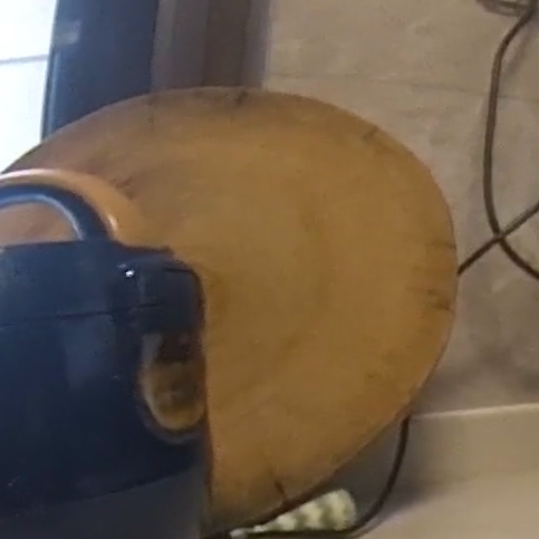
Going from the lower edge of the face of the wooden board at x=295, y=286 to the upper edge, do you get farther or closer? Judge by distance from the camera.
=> farther
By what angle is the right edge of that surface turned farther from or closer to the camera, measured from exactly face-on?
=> farther by 2°
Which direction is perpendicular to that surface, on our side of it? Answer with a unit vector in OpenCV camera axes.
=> x=0.00, y=-0.39, z=-0.92
